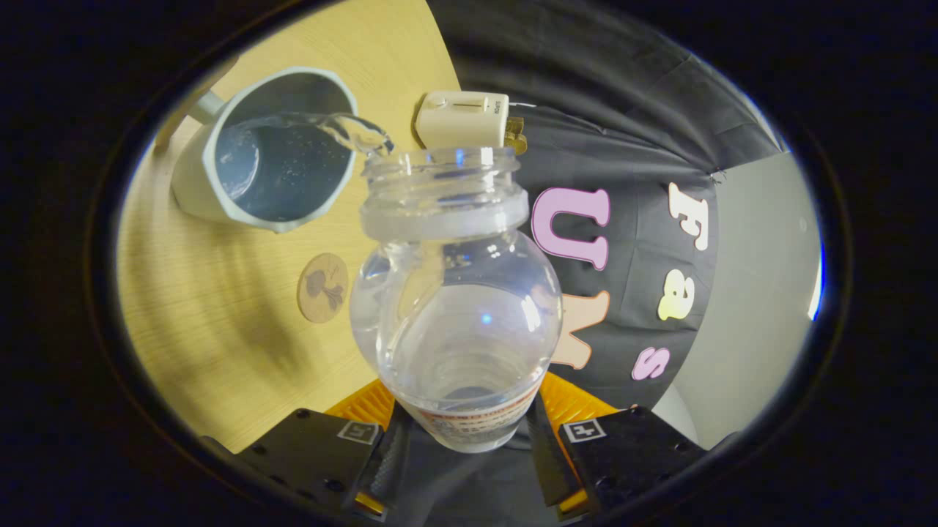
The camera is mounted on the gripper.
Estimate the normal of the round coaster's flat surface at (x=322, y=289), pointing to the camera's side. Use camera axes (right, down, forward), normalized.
(0.98, 0.17, -0.12)

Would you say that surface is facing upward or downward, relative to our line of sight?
Down.

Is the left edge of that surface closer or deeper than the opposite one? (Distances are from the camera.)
Closer.

